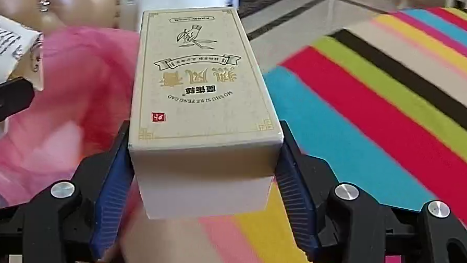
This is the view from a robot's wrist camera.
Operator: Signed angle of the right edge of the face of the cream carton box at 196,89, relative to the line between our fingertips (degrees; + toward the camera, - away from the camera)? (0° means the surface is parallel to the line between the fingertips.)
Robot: 1
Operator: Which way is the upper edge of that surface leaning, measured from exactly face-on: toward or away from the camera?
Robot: away
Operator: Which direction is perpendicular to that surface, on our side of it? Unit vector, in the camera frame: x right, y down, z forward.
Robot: x=0.05, y=-0.62, z=-0.78
